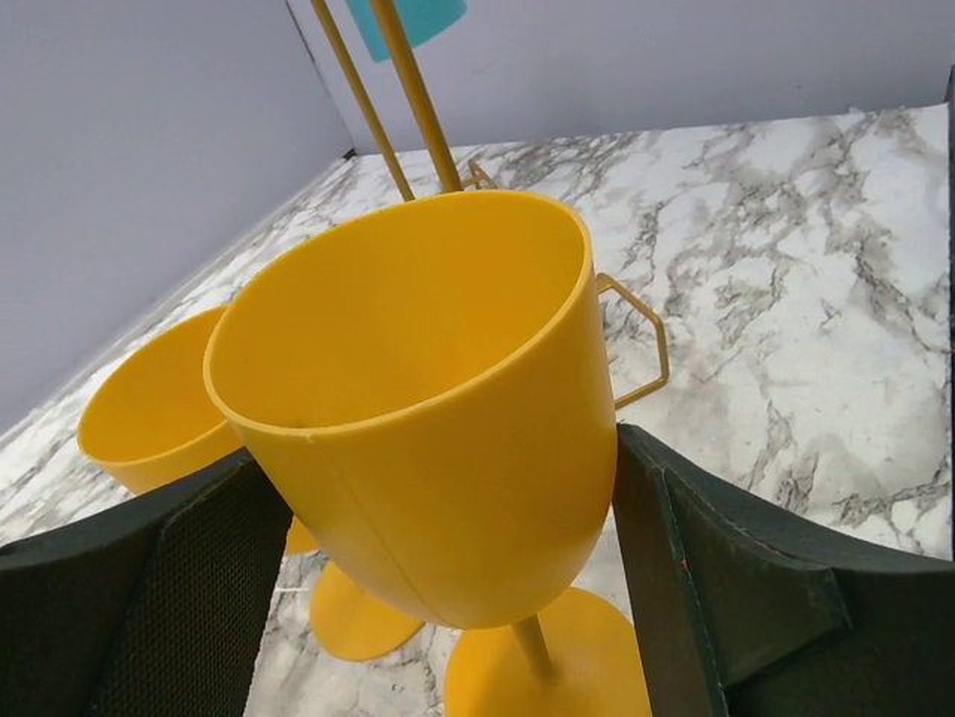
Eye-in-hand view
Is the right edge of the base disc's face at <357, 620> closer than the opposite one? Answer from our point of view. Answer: Yep
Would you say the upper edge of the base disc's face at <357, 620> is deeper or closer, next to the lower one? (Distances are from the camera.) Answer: Deeper
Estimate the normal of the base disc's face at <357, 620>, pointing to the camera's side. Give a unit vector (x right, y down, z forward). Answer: [-0.32, -0.70, -0.64]
